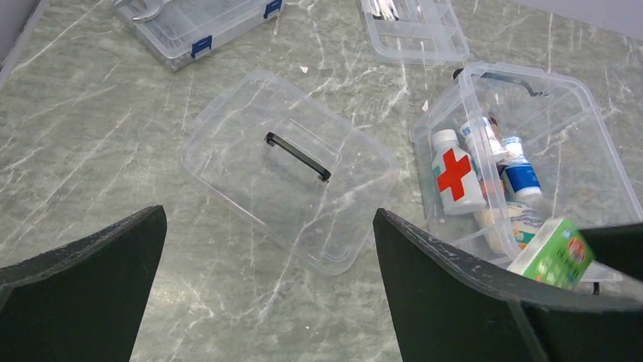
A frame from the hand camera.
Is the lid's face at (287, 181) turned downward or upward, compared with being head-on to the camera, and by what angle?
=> Up by 23°.
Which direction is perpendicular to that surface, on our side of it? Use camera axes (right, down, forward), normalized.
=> [0.31, -0.38, -0.87]
